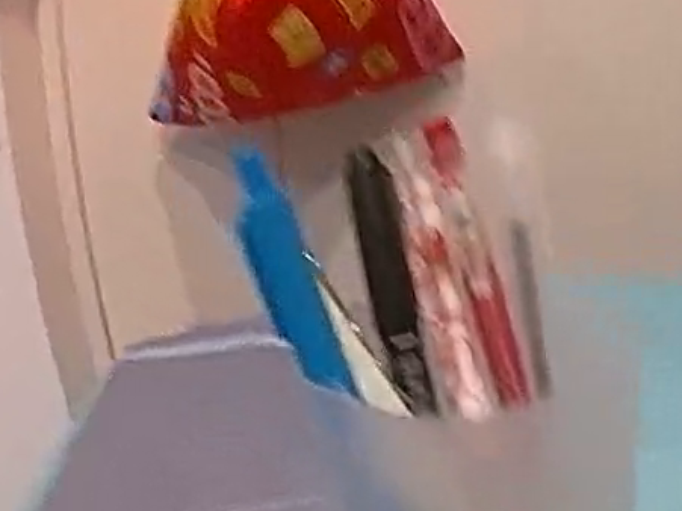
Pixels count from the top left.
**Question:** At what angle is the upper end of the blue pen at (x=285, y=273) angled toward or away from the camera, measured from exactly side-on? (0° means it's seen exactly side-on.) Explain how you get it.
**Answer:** Ends: upper (x=242, y=144); lower (x=333, y=403)
Axis, lower to upper (right, down, forward): x=-0.33, y=-0.92, z=-0.20
Result: Toward the camera by 11°.

